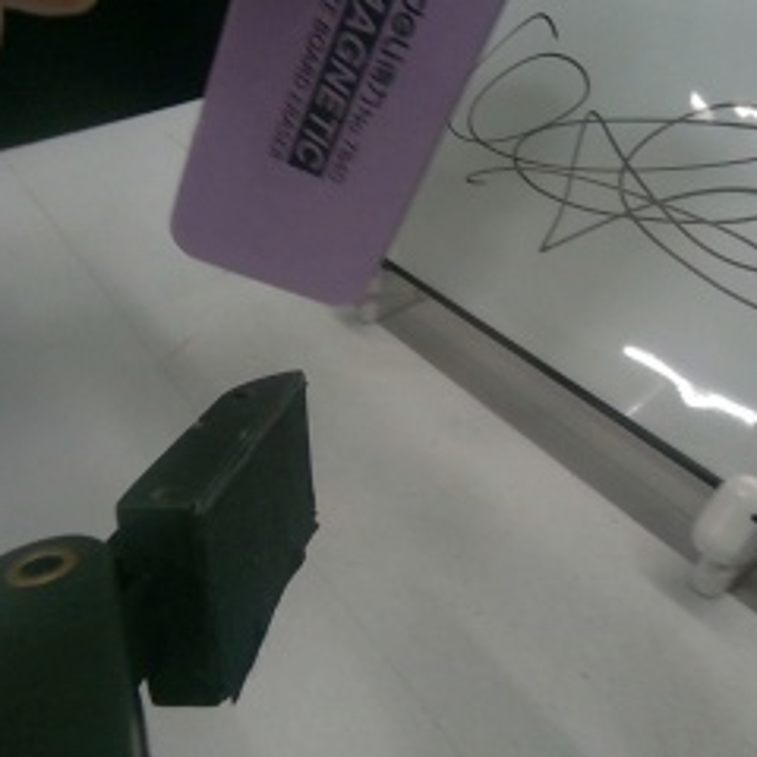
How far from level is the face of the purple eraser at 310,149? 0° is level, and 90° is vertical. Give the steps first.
Normal (right, down, forward): [-0.21, 0.40, -0.89]
Up: [-0.15, -0.75, -0.65]
Result: 72 degrees
